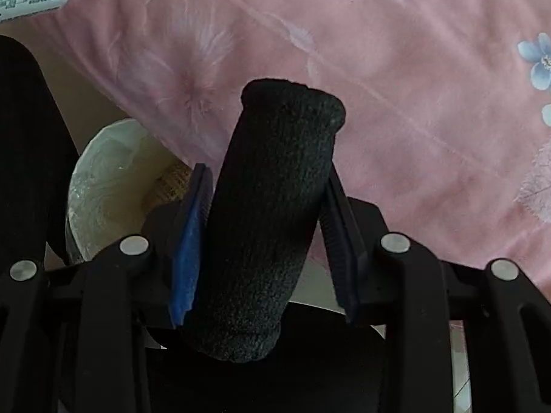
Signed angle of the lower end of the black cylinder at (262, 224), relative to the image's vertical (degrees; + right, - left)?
-16
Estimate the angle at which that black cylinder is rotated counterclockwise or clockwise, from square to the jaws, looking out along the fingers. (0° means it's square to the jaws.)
16 degrees clockwise
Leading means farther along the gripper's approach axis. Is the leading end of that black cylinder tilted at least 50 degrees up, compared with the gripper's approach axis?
yes
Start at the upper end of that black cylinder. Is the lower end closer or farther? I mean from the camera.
farther
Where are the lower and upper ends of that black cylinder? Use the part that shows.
(222, 360) and (299, 84)
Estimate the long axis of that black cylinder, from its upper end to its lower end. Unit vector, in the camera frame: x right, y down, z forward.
[-0.26, 0.96, 0.11]
